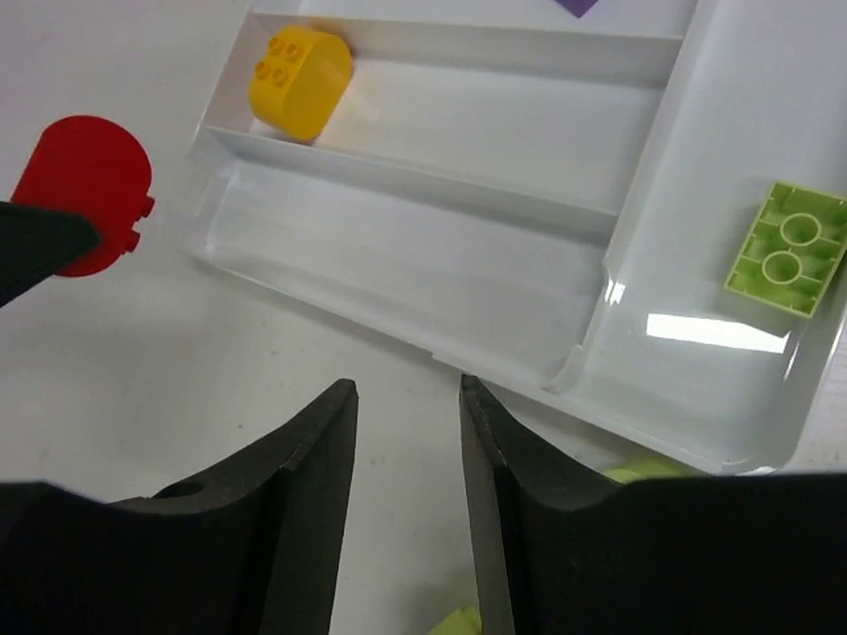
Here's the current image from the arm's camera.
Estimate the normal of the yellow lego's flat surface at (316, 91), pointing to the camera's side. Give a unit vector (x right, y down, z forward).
(0.75, 0.47, -0.47)

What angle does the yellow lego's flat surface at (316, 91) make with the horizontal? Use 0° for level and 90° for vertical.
88°

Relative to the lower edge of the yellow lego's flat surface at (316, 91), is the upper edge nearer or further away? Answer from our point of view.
Nearer

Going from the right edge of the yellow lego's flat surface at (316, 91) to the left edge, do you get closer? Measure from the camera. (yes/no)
Yes

